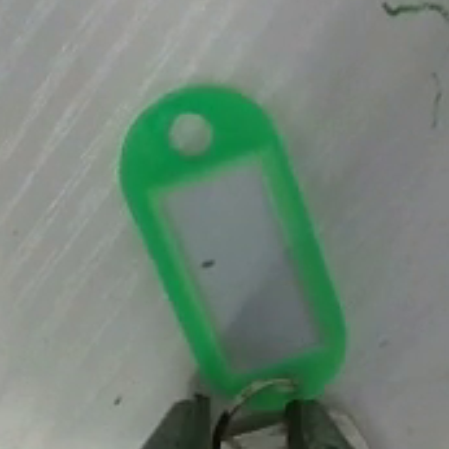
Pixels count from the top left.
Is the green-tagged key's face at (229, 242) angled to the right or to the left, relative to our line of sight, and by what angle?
6° right

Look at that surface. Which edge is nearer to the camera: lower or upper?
upper

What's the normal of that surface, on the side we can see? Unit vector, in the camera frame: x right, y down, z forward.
[0.09, 0.35, -0.93]

